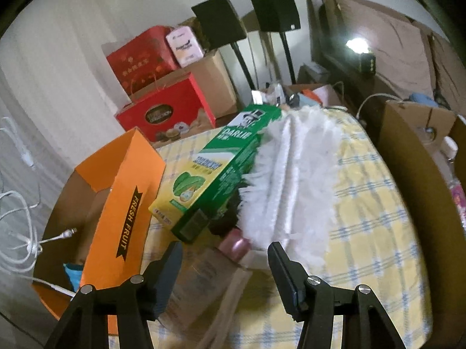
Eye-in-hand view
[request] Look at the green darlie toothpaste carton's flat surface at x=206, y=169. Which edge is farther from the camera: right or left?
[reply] left
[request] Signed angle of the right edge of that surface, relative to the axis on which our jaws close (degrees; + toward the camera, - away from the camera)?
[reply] 20
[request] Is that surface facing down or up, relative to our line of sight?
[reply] up
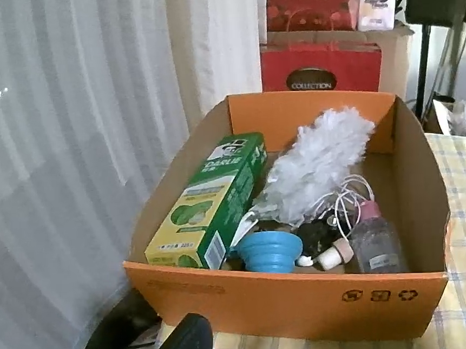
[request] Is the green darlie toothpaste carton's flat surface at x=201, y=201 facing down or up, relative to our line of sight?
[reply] up
